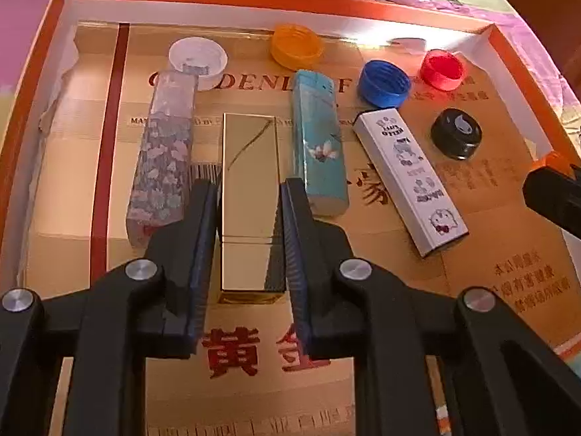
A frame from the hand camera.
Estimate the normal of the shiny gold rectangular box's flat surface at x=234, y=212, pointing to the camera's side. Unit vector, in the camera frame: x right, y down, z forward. [0.19, -0.39, -0.90]
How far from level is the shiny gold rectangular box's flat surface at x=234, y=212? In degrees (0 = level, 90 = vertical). 5°
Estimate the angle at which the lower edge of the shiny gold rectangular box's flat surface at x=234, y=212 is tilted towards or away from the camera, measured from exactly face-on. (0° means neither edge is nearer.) towards the camera by 24°
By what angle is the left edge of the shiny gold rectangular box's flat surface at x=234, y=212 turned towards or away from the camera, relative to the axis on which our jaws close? towards the camera by 6°
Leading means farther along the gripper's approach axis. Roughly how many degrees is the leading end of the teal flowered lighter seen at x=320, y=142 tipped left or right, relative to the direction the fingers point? right by 3°
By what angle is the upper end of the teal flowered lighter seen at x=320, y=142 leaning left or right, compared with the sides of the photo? left by 6°
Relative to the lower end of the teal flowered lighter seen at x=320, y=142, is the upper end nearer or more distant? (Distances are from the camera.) more distant
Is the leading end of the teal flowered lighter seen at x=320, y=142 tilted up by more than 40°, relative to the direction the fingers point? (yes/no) no
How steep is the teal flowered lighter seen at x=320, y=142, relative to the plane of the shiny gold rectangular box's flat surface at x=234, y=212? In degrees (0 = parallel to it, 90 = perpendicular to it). 7°
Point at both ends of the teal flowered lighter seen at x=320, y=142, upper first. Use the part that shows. x=312, y=67 and x=326, y=217
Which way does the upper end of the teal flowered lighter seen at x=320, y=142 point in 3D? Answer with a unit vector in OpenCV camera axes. [-0.02, -0.86, 0.51]
